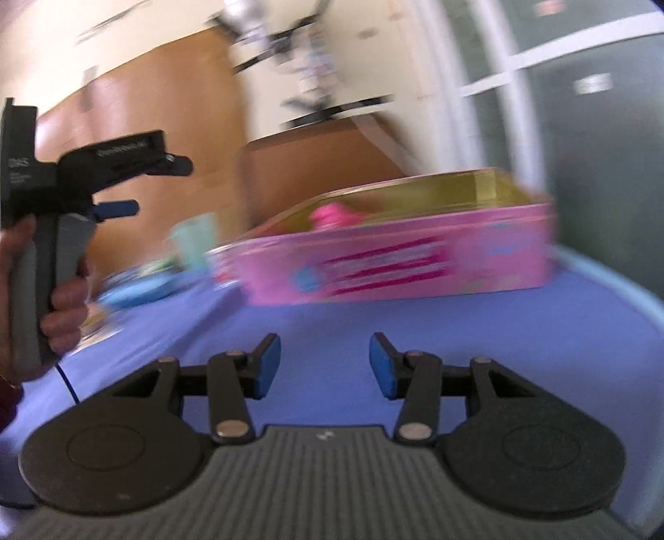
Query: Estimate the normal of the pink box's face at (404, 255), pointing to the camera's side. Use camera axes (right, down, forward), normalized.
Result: [-0.29, 0.41, -0.86]
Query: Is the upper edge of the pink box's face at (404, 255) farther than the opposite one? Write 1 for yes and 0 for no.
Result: 0
